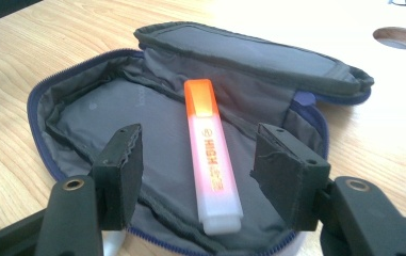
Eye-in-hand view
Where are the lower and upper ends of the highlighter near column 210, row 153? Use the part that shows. column 222, row 233 and column 198, row 78
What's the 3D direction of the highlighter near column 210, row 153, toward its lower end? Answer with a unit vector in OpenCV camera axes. [0.12, 0.80, -0.59]
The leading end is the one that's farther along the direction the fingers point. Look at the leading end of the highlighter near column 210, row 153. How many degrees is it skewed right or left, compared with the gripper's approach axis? 4 deg left
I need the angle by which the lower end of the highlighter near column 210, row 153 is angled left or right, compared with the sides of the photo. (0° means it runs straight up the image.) 9 deg right
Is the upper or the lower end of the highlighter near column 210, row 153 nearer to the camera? Lower
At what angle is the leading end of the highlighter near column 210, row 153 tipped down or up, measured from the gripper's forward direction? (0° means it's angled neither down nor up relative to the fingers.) 35 deg up
